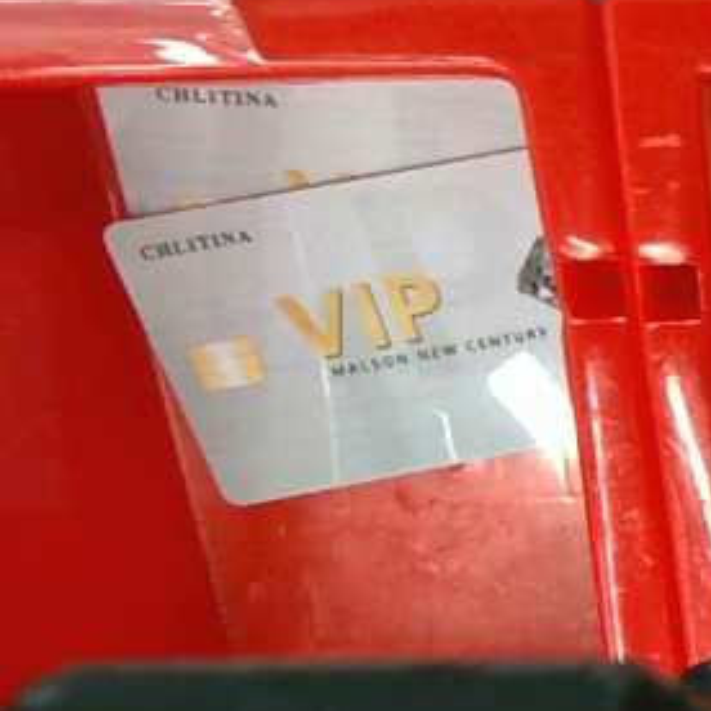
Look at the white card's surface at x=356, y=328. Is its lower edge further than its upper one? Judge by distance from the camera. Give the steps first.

Normal (right, down, forward): x=-0.41, y=0.34, z=-0.84
Result: Yes

